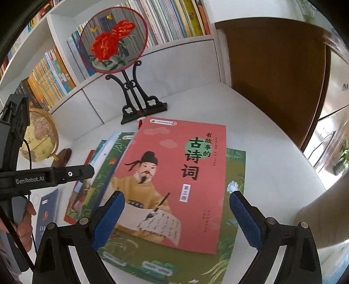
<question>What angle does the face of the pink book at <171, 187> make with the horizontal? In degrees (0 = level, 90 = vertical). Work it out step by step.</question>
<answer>Normal (right, down, forward): (-0.06, -0.66, -0.75)
Up: (-0.27, -0.70, -0.66)
Result: 13 deg.</answer>
